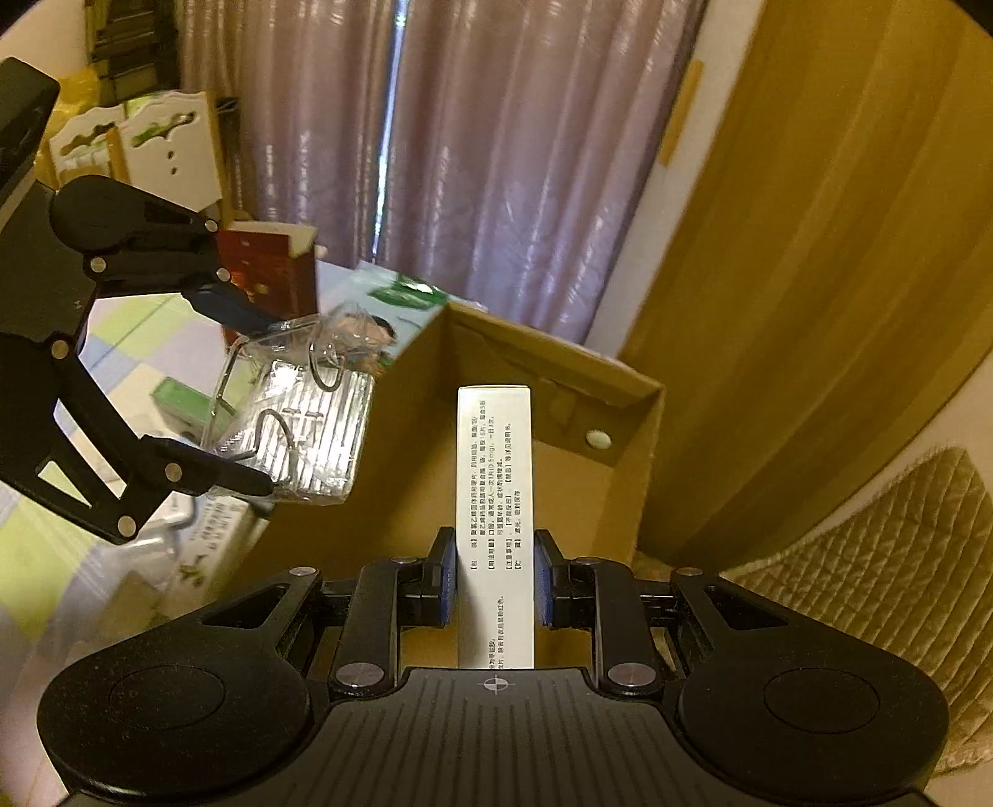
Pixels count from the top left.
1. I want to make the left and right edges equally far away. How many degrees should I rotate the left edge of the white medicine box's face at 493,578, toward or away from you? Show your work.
Normal (right, down, forward): (-0.02, -0.29, -0.96)
Result: Turn it toward me by 1 degree
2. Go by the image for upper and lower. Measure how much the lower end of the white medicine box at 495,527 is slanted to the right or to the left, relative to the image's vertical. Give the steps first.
Ends: lower 497,669; upper 493,385
Result: To the right by 1 degree
